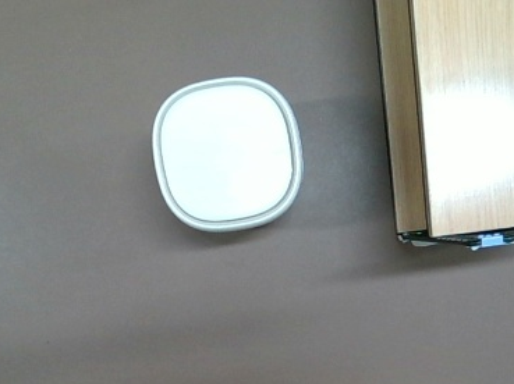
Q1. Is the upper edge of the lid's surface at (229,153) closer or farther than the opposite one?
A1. Farther

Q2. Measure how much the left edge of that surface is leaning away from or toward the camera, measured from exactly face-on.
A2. 4 degrees away

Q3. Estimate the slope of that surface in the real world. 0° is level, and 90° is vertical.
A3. 2 degrees

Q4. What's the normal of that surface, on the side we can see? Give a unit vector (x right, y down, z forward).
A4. (-0.02, -0.09, -1.00)

